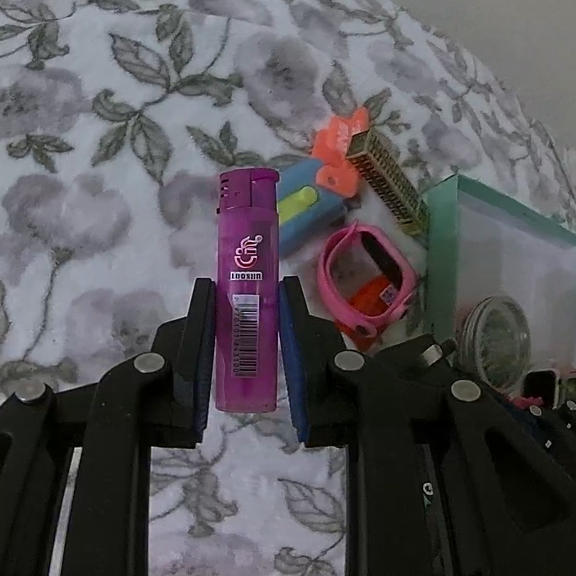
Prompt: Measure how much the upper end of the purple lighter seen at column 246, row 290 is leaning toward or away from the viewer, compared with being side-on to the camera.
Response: 2° away from the viewer.

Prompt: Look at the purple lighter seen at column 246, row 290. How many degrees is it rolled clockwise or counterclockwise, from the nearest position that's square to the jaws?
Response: 0°.

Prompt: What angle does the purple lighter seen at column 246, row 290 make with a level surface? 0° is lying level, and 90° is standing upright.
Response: 5°.

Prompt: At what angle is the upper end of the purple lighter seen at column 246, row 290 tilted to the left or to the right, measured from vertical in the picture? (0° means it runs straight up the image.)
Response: 0°.

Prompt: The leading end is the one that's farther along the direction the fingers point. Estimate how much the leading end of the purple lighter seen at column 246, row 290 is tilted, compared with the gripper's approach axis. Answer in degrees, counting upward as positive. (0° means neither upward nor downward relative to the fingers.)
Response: 58

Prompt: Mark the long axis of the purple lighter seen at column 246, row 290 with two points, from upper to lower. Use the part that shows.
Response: column 246, row 168 and column 245, row 412

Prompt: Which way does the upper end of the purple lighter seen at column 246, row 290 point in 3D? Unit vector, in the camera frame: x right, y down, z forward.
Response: [-0.01, -1.00, 0.03]

